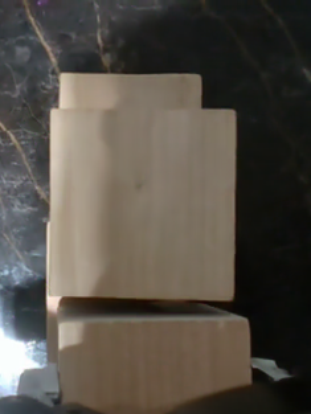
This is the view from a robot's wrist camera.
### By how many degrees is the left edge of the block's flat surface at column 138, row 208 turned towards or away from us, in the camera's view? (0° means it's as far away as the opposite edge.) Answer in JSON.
{"direction": "towards", "degrees": 8}

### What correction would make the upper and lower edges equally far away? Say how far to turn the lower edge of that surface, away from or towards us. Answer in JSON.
{"turn": "away", "degrees": 4}

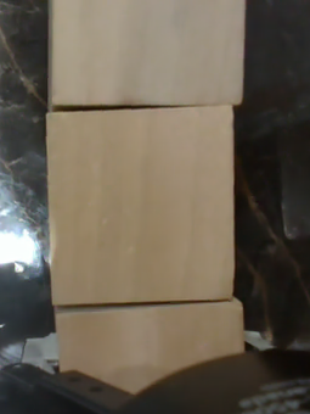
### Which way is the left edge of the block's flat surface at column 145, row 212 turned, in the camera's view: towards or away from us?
Towards

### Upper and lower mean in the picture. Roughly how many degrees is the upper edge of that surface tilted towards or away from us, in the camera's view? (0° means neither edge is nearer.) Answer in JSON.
{"direction": "towards", "degrees": 3}

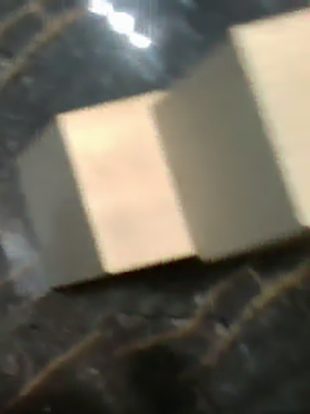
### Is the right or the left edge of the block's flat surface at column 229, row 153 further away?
Left

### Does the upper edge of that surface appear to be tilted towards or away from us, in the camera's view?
Towards

